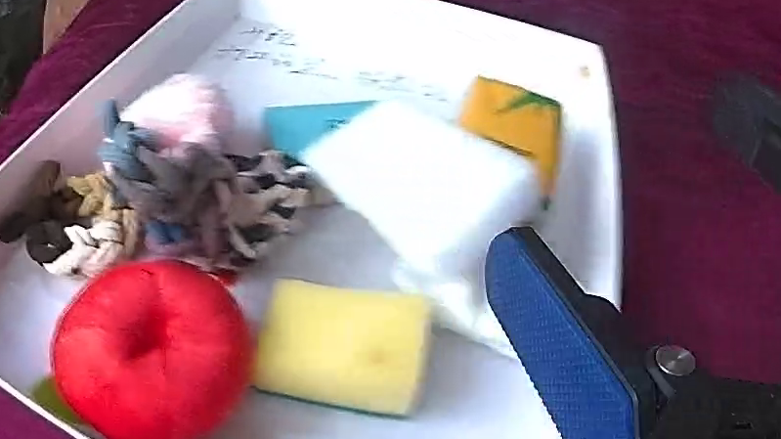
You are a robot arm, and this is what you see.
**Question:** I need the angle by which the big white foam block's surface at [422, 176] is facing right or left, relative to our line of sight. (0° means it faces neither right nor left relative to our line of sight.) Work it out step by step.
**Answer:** Normal (right, down, forward): (-0.25, -0.55, -0.80)
Result: Left by 16°.

